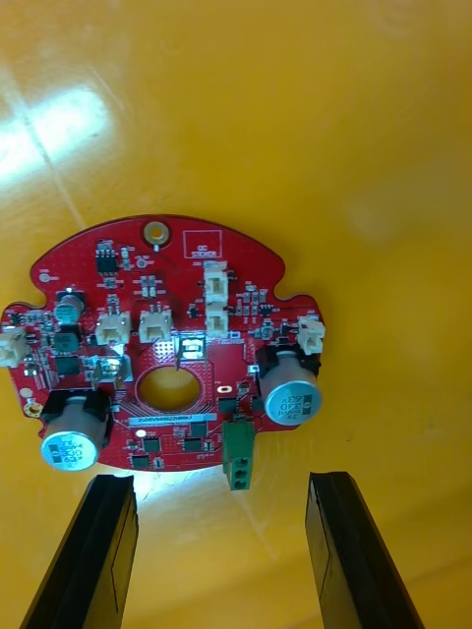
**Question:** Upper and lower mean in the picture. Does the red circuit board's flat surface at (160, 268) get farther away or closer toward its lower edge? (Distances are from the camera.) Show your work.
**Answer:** Normal (right, down, forward): x=0.11, y=0.49, z=-0.87
Result: Farther away.

